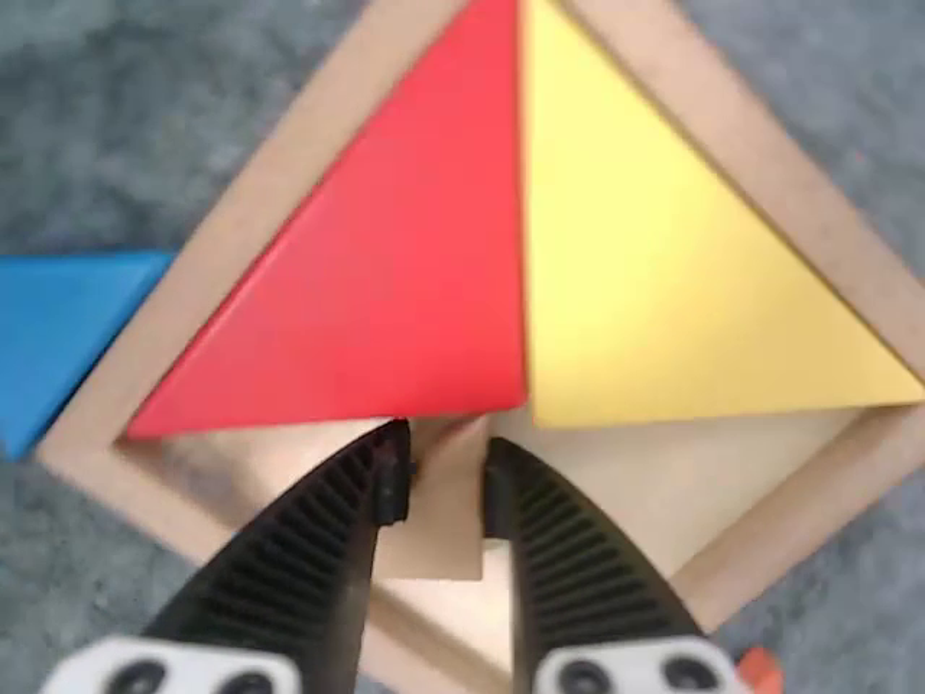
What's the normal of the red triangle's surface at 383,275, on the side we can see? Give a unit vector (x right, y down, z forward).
x=0.01, y=0.33, z=-0.94

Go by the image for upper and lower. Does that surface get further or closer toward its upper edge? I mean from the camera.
Closer

